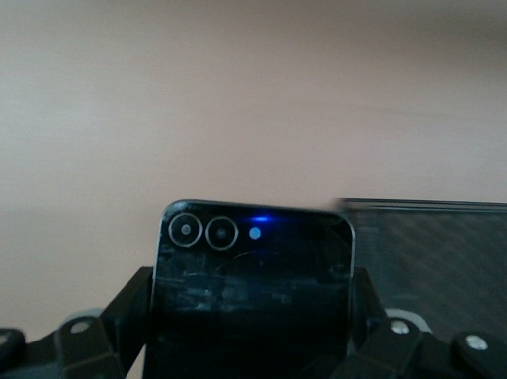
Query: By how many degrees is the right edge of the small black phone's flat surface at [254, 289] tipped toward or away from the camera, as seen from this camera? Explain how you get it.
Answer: Normal (right, down, forward): (-0.07, 0.00, -1.00)
Result: 4 degrees toward the camera
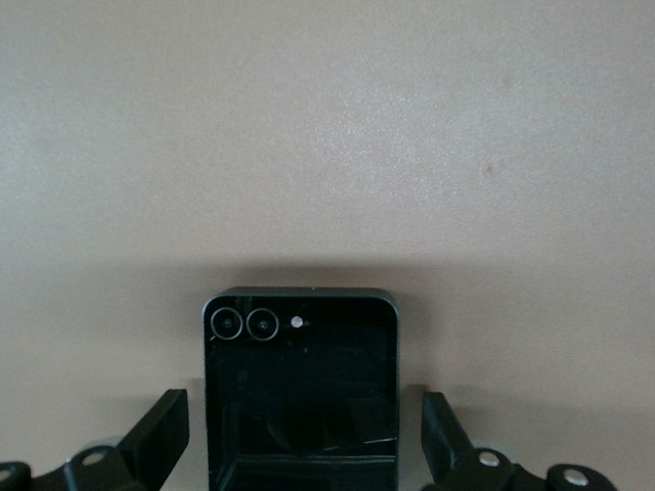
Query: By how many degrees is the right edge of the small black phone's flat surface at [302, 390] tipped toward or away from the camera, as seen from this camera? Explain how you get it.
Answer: Normal (right, down, forward): (-0.05, 0.05, -1.00)
Result: 7 degrees toward the camera
